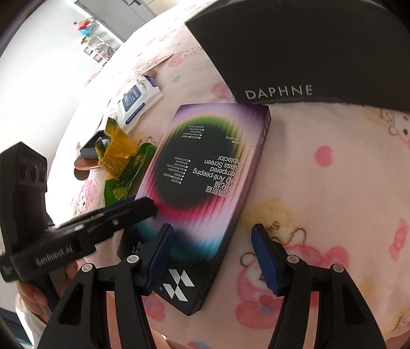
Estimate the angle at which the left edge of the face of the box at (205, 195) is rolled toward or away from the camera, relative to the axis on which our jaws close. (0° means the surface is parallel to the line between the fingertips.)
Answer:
away by 23 degrees
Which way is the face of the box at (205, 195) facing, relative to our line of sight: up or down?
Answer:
up
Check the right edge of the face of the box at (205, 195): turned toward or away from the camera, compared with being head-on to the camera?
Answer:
toward
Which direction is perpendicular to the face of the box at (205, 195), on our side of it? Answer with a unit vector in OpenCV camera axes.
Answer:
(-0.43, -0.36, -0.83)
